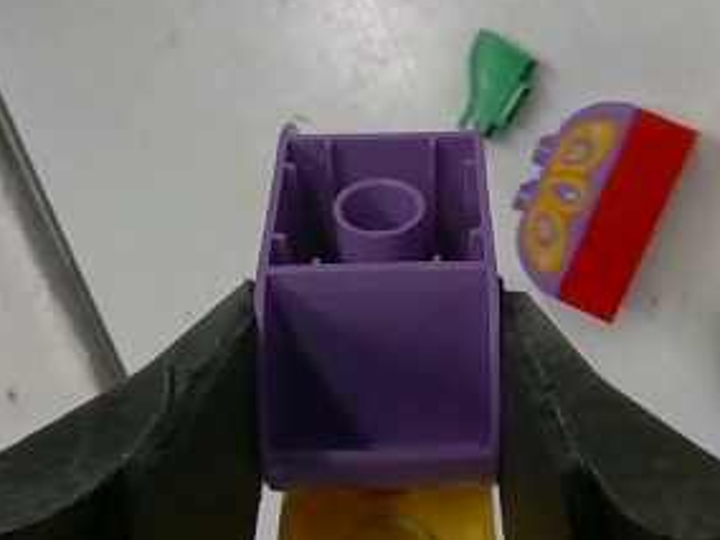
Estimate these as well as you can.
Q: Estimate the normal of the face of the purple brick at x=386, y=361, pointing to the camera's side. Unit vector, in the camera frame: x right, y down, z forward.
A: (-0.07, 0.22, -0.97)
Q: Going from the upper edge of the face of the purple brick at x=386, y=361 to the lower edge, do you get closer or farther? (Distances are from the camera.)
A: Farther
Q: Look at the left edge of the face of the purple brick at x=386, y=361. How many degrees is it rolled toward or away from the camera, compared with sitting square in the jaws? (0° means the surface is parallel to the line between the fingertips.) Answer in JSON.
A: {"direction": "none", "degrees": 0}
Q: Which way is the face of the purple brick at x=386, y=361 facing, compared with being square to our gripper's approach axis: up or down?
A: Up
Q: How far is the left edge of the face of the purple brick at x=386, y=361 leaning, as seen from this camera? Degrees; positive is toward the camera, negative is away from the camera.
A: -3
